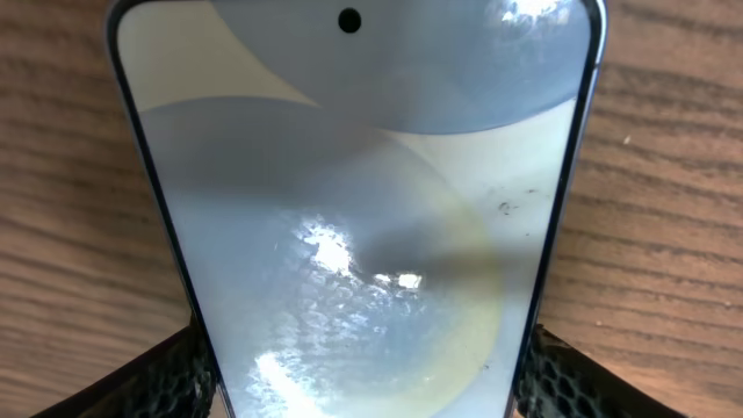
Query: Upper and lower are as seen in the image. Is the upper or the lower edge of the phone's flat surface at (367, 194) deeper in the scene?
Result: The lower edge.
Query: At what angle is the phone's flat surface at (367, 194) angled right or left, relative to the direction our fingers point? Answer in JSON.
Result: {"direction": "right", "degrees": 1}
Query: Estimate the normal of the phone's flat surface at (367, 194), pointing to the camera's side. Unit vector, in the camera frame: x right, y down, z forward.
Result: (0.01, 0.44, -0.90)
